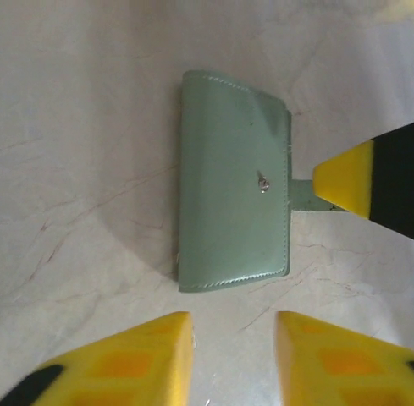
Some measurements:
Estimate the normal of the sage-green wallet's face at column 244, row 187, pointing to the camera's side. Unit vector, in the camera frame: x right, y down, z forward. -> (0.57, 0.00, -0.82)
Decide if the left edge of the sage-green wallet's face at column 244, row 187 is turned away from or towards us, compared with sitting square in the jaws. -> Towards us
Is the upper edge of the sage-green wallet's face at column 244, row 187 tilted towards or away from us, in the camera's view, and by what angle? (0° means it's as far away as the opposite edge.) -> 3° away from us
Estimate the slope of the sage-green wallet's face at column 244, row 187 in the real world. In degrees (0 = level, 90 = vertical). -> 3°
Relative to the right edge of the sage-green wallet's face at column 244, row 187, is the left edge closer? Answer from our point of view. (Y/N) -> Y
